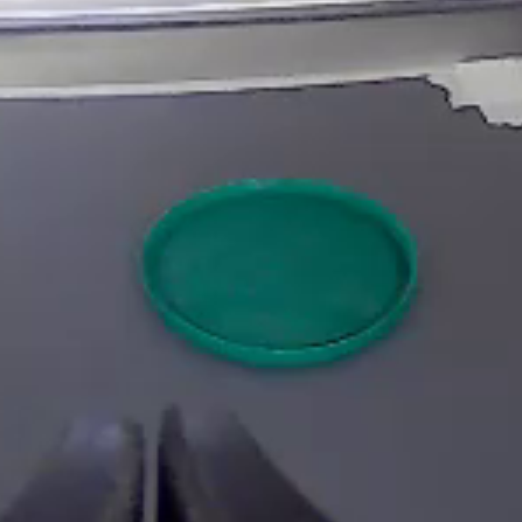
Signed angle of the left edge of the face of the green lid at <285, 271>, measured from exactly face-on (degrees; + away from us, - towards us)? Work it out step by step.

Normal (right, down, forward): [0.03, -0.74, -0.68]
Result: -3

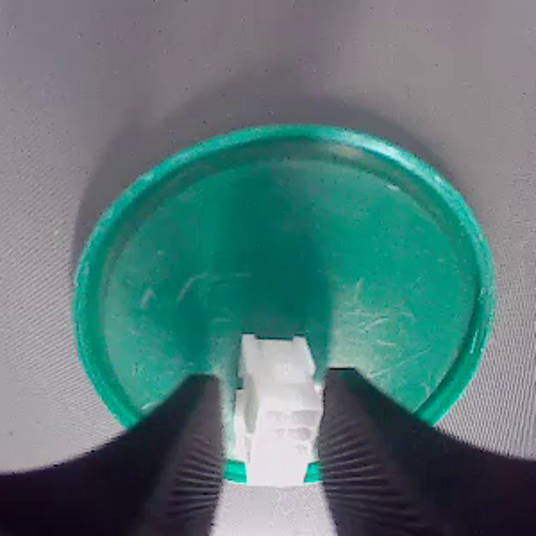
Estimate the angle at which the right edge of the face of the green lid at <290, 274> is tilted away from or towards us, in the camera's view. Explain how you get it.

Normal (right, down, forward): [0.06, 0.32, -0.95]
Result: away from us by 6°

